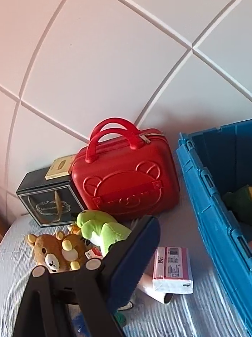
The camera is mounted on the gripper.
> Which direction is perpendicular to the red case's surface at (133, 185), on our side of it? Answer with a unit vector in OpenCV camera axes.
(-0.02, 0.52, -0.85)
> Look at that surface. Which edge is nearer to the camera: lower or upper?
The upper edge
